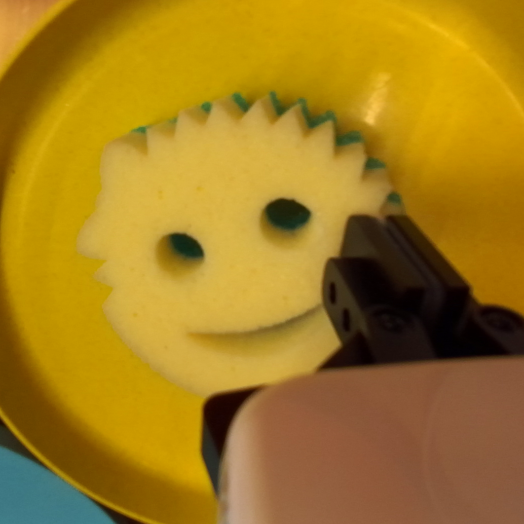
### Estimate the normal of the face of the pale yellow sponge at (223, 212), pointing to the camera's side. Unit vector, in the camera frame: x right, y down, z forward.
(0.03, 0.30, -0.95)

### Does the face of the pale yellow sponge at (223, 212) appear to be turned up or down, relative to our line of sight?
down

